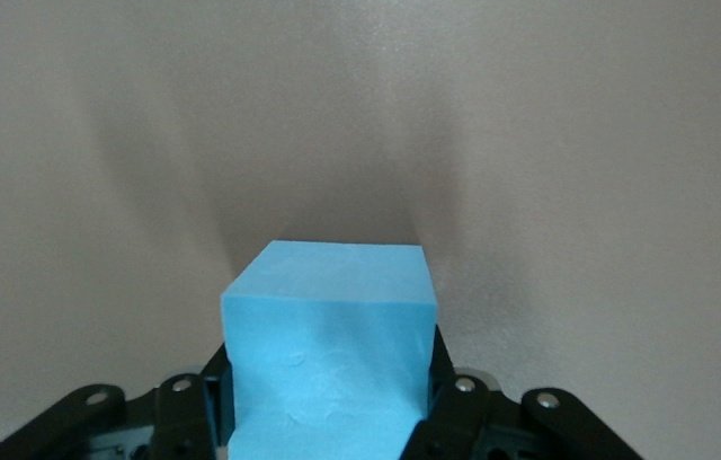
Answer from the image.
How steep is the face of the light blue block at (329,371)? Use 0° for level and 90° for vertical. 2 degrees
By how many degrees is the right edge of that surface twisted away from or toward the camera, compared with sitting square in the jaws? 1 degree toward the camera
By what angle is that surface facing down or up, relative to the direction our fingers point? 4 degrees down
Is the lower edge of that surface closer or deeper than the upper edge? Deeper
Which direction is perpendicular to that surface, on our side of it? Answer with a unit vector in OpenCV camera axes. (-0.03, 0.25, -0.97)
